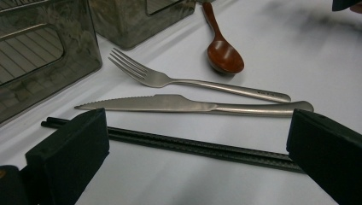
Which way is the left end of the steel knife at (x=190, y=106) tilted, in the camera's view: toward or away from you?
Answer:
Toward me.
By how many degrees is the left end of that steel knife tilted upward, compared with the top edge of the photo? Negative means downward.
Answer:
3
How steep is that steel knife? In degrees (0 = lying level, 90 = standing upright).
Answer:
2 degrees.
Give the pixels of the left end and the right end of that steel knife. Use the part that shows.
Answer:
(x=75, y=101) and (x=312, y=111)
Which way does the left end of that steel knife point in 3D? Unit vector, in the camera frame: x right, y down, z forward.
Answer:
[-1.00, -0.05, -0.08]
